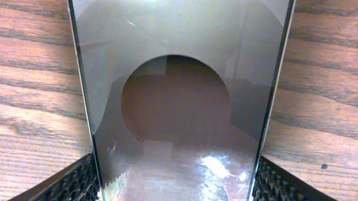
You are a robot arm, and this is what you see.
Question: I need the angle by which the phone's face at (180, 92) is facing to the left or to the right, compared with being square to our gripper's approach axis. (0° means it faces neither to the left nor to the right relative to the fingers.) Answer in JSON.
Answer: {"direction": "left", "degrees": 2}

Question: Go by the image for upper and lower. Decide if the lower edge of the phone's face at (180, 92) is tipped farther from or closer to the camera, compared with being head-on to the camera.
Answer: Farther

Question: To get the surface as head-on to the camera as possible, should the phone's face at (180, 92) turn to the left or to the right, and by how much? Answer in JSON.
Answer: {"turn": "right", "degrees": 2}

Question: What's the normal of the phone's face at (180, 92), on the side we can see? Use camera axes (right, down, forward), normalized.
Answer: x=-0.04, y=0.37, z=-0.93

